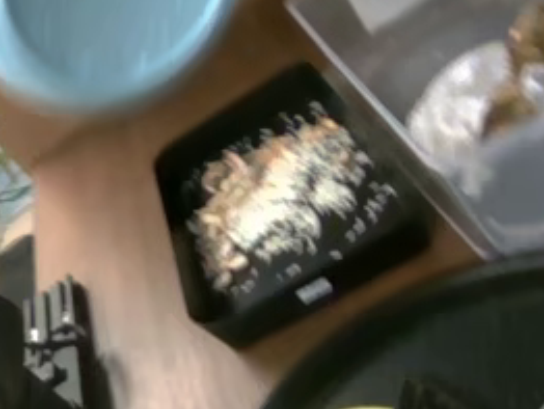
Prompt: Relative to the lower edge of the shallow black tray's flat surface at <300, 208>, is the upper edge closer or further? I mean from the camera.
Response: Further

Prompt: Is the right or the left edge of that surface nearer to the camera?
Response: Right

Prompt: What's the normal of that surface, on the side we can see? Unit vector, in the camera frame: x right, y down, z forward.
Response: [-0.45, -0.65, -0.61]

